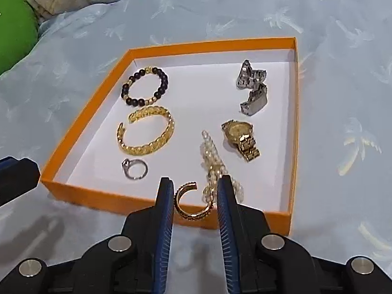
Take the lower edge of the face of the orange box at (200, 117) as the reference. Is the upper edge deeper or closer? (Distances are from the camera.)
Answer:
Deeper.
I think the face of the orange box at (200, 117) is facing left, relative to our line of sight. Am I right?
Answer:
Yep.
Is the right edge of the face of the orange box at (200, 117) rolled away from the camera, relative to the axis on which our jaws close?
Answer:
Nope.
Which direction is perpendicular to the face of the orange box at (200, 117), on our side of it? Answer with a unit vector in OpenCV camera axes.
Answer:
x=-0.23, y=-0.64, z=-0.73
